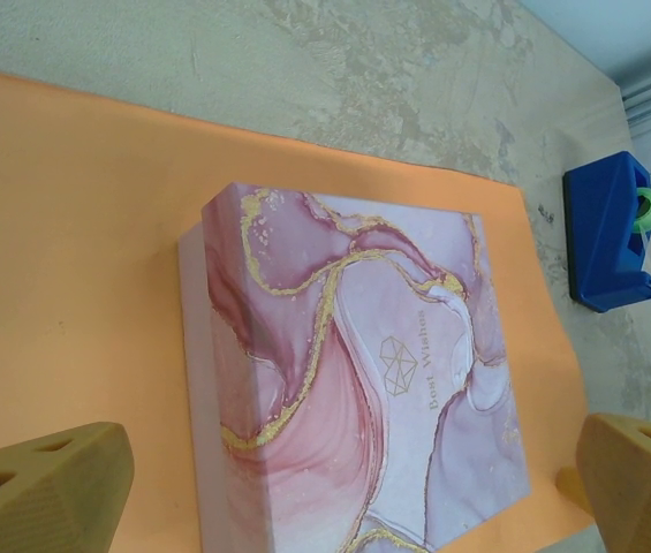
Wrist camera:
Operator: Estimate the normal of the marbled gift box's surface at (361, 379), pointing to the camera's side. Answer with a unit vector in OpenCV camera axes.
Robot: x=0.59, y=-0.19, z=-0.79
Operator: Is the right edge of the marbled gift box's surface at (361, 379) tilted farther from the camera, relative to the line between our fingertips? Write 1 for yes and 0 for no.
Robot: 1
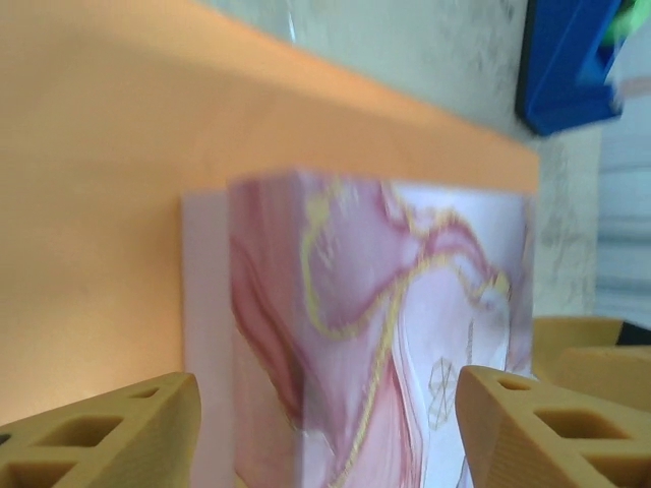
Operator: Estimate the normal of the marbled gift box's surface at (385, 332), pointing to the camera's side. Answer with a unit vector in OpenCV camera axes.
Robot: x=0.68, y=0.06, z=-0.73
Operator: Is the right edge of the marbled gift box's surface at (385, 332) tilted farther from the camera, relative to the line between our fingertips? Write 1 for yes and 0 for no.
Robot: 1
